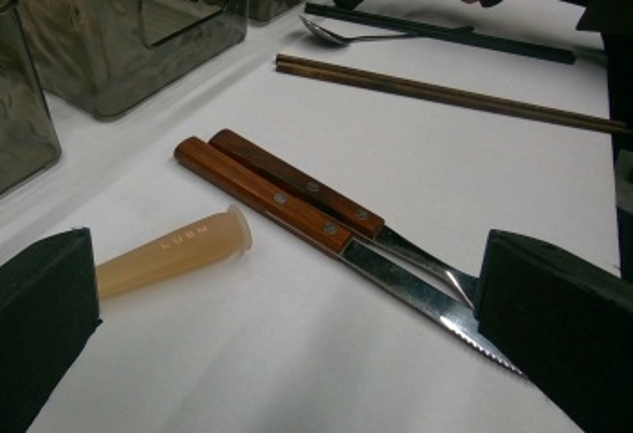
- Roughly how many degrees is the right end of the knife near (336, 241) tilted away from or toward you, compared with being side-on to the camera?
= 6 deg toward me.
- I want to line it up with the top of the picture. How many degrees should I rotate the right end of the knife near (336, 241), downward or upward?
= Turn it 33 deg upward.
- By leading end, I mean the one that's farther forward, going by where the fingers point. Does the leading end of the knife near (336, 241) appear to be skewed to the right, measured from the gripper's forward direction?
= No.
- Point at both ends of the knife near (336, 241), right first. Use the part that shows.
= (528, 364) and (180, 141)
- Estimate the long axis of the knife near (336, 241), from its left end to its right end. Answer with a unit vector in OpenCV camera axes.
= [0.83, 0.53, -0.16]
